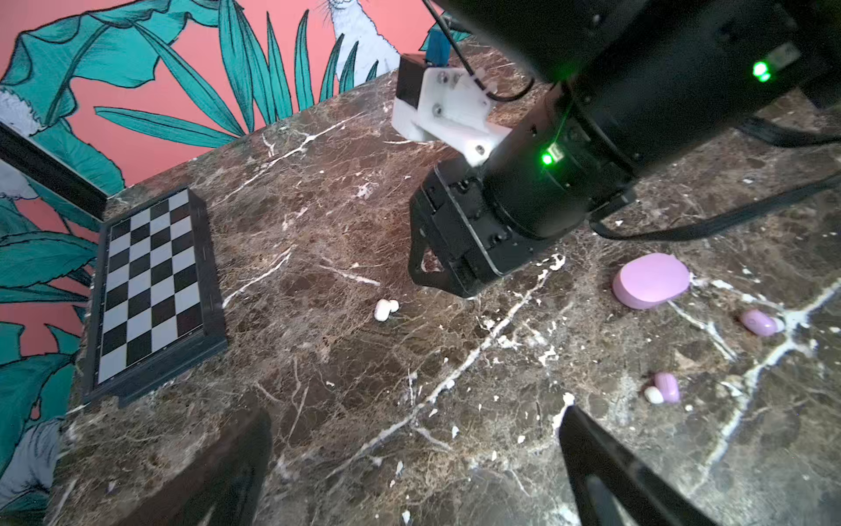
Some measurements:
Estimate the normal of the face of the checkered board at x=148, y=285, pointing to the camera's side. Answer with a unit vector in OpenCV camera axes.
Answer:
[-0.13, -0.49, -0.86]
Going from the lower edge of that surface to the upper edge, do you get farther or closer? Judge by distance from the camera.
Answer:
farther
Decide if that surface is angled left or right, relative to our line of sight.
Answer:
left
